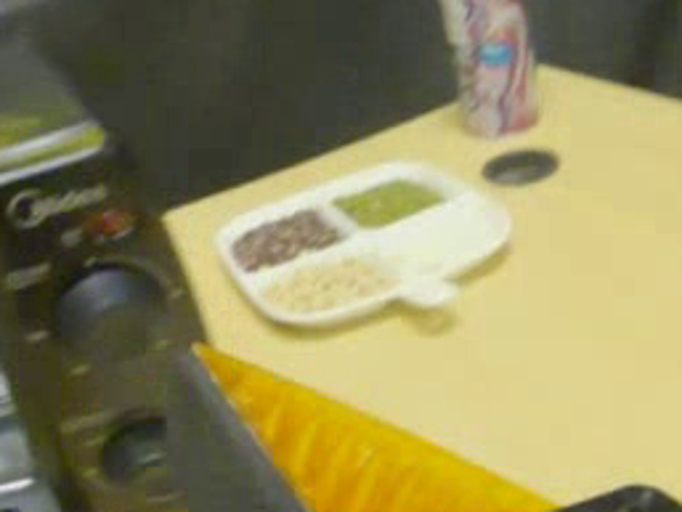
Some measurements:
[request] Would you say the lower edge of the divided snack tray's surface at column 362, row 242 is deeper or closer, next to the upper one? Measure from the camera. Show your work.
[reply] Normal (right, down, forward): [-0.17, -0.84, -0.51]
Result: Closer
